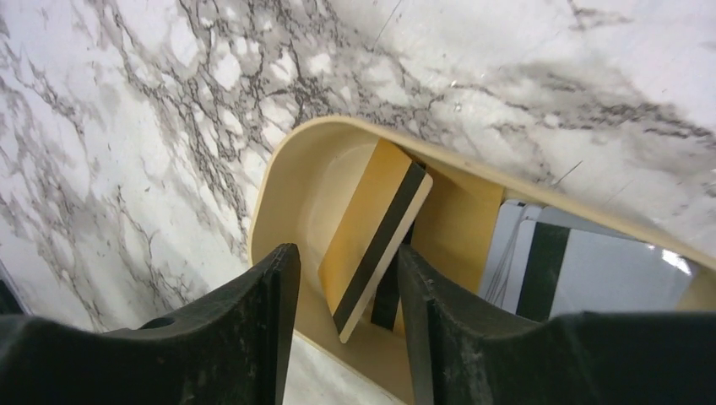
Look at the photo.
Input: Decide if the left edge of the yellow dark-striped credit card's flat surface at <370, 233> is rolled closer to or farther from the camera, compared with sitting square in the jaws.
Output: farther from the camera
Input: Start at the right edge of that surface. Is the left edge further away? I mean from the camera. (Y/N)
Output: Y
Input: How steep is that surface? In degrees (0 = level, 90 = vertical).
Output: 28°
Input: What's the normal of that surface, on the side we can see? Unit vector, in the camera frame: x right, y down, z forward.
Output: (-0.76, -0.15, -0.63)
